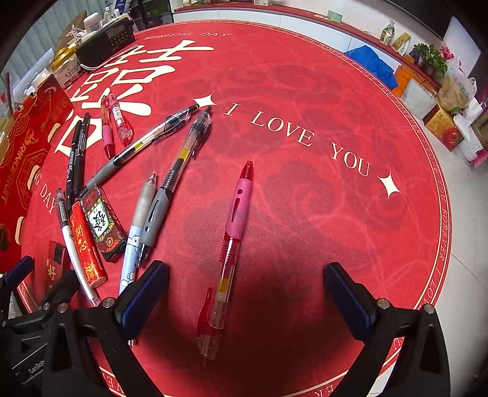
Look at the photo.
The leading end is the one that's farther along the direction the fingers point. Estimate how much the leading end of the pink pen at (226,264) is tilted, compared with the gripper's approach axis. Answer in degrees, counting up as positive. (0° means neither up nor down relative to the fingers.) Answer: 58
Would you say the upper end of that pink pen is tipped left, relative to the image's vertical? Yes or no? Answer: no
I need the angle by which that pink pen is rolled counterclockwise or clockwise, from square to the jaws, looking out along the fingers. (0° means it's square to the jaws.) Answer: 15° clockwise
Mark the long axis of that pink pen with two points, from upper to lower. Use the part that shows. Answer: (251,161) and (202,365)
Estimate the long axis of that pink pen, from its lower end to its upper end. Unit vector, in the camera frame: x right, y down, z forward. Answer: [0.22, -0.92, 0.34]
